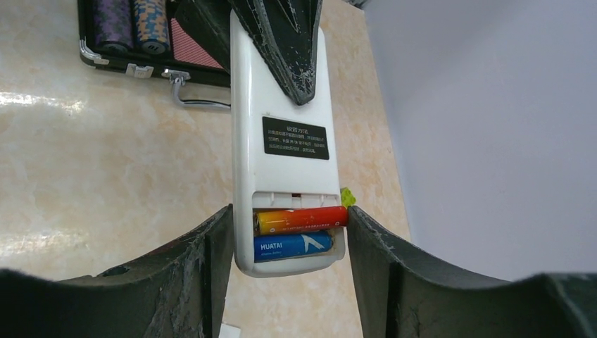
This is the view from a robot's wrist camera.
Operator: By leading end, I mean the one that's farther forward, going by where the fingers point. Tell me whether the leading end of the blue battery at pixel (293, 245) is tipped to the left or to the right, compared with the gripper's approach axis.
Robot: to the right
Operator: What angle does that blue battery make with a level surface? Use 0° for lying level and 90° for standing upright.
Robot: 7 degrees
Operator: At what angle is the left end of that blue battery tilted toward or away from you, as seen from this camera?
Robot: toward me by 30 degrees
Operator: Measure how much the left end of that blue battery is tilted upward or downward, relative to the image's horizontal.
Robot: downward by 6 degrees
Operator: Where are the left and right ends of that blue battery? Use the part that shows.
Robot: (254, 249) and (332, 241)
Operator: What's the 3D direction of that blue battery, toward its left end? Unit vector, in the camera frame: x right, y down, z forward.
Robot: [-0.86, -0.04, -0.50]
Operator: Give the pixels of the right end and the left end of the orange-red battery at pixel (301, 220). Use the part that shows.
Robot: (347, 216) and (255, 225)
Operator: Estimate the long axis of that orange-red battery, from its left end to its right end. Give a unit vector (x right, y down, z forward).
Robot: [0.89, -0.02, 0.45]
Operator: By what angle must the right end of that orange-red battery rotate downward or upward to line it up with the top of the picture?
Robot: turn it downward by 6 degrees
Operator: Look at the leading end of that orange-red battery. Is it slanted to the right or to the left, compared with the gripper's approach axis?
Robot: to the right
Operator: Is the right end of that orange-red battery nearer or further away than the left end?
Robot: further away
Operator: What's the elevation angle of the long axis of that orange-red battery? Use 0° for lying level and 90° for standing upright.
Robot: 11 degrees
